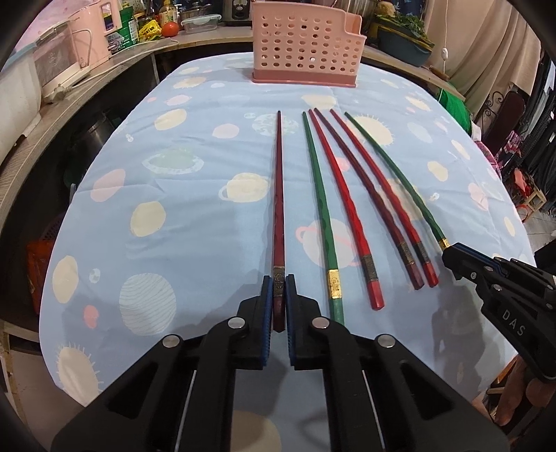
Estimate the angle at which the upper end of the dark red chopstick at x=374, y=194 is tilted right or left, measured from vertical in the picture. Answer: 30° left
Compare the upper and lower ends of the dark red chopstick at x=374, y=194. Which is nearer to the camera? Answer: lower
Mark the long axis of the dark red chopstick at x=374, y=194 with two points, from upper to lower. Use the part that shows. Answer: x=314, y=108 and x=420, y=288
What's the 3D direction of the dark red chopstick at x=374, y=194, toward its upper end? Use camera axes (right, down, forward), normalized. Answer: [-0.25, -0.84, 0.48]
